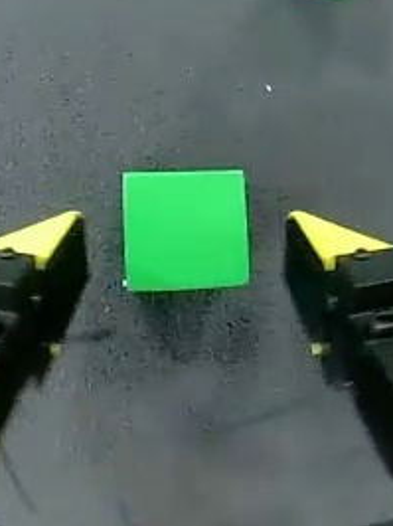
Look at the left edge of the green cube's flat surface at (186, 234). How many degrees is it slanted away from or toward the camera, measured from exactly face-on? toward by 6 deg
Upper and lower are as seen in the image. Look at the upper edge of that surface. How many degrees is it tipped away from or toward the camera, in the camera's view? toward by 2 deg
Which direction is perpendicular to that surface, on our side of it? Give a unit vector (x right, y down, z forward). x=0.13, y=0.10, z=-0.99
